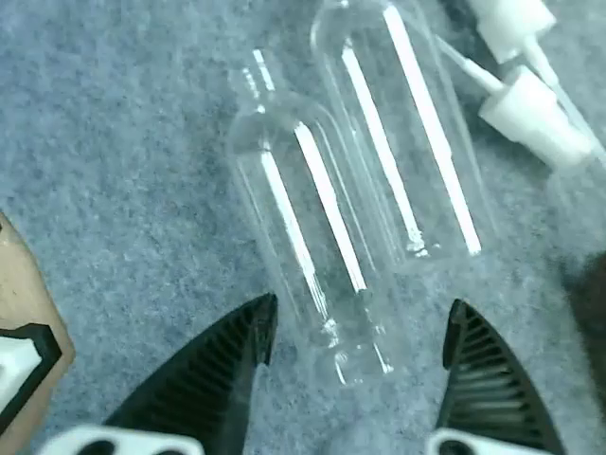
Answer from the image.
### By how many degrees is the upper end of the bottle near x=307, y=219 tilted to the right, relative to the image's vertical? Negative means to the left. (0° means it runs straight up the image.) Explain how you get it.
Ends: upper x=252, y=50; lower x=360, y=383
Result: -18

